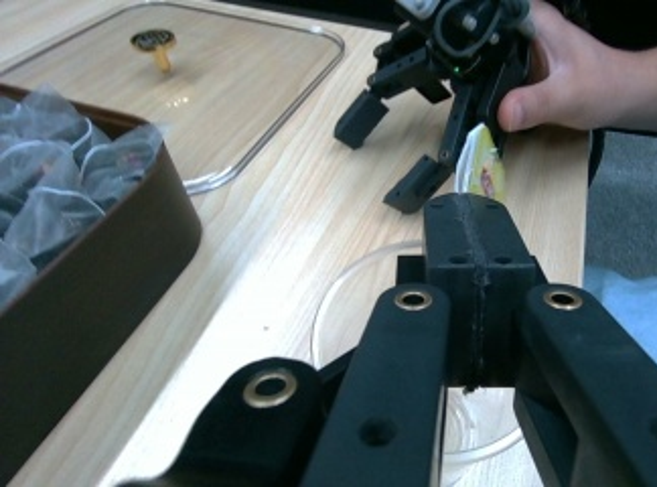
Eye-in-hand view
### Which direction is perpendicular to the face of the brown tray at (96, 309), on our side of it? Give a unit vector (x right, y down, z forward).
(0.91, 0.25, -0.34)

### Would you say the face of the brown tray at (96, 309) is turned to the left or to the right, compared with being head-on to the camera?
Right

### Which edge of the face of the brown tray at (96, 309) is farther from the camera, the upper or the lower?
Lower

